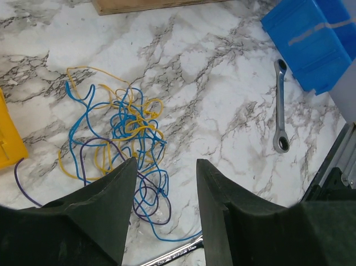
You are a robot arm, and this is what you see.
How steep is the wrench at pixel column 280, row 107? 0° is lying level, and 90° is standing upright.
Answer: 1°
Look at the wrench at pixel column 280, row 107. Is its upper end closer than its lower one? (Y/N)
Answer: N
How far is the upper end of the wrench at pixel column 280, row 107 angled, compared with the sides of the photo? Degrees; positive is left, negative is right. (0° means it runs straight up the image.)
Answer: 0
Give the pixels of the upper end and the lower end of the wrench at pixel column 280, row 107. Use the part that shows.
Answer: column 280, row 59 and column 280, row 152
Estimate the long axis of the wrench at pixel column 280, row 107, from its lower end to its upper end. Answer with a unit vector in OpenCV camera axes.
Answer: (0.19, -0.88, 0.43)
